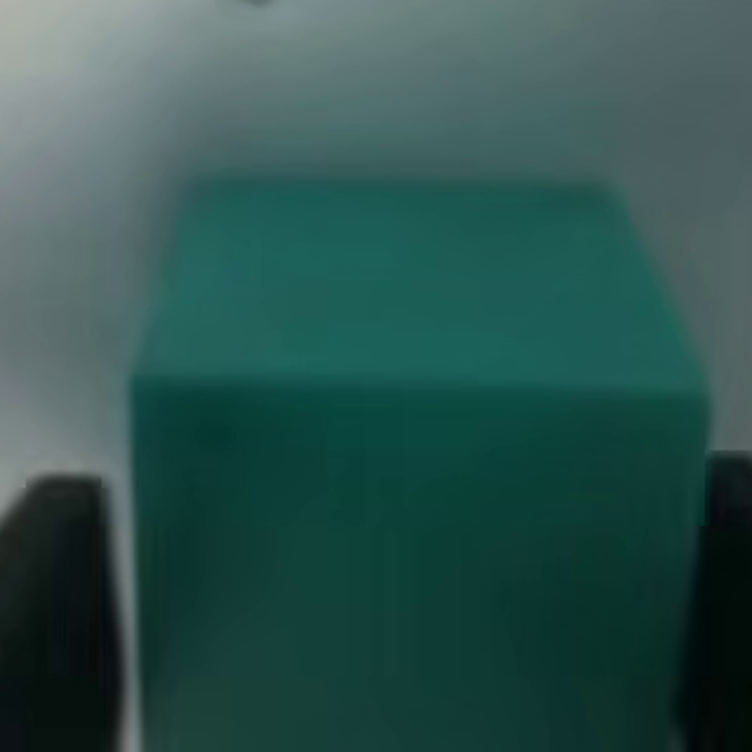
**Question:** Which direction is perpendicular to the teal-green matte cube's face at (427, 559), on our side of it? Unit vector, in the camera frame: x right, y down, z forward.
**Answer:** x=0.05, y=0.46, z=-0.89

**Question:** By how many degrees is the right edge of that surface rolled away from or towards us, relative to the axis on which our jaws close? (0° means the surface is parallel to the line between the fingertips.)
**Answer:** towards us by 1 degree

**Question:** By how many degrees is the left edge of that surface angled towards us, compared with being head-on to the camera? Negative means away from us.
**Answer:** 5

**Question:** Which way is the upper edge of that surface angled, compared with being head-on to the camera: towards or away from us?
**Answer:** towards us

